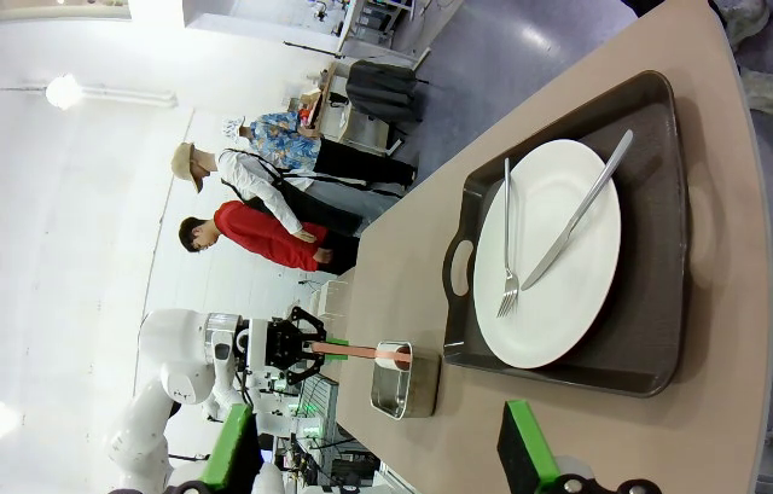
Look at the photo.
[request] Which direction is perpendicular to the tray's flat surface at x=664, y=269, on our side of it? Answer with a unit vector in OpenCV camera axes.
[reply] x=-0.90, y=-0.21, z=-0.37
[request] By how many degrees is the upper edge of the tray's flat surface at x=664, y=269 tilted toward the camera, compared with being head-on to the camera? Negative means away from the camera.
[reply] -14
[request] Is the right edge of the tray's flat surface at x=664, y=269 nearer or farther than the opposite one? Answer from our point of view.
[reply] Nearer.
